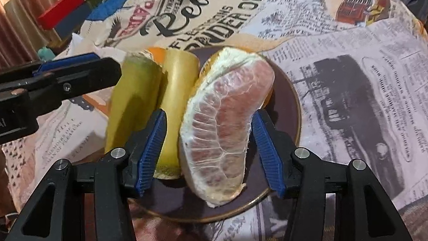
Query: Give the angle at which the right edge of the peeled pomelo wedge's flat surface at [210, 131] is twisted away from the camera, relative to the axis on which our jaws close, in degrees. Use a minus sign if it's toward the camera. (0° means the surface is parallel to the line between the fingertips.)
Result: -2
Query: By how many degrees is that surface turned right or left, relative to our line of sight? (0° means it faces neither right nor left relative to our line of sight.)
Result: 2° left
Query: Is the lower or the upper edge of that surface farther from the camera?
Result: Lower
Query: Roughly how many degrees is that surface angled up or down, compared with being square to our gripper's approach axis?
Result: 25° up
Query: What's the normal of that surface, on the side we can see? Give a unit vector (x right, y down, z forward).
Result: [-0.01, 0.10, -1.00]
